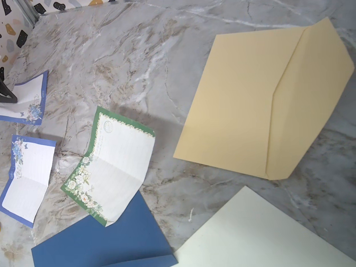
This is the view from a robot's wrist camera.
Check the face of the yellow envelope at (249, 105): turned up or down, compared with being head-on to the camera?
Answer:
Up
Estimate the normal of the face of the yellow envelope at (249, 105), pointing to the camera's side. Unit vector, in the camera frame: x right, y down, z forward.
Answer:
x=-0.08, y=-0.50, z=-0.86
